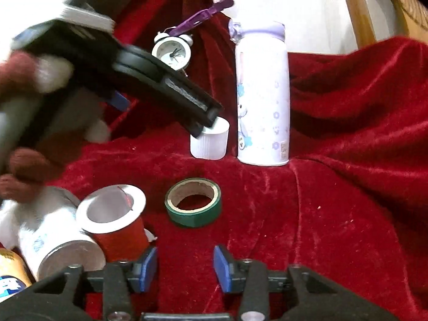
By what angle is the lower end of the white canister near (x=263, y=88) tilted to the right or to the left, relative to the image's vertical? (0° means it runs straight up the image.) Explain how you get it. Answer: Ends: lower (x=264, y=165); upper (x=255, y=12)
Result: right by 3°
